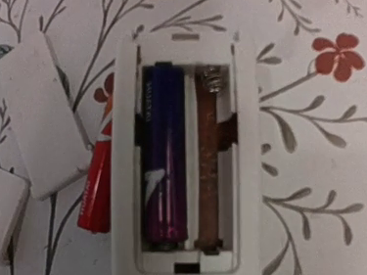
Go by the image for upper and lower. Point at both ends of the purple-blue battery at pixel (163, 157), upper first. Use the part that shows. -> (161, 64) and (166, 250)
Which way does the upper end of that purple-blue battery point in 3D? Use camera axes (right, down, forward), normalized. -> [-0.03, -0.97, 0.23]
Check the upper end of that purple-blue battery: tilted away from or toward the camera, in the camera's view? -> Away
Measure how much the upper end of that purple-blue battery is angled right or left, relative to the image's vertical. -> Left by 1°
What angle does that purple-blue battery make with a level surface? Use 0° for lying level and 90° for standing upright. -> 0°
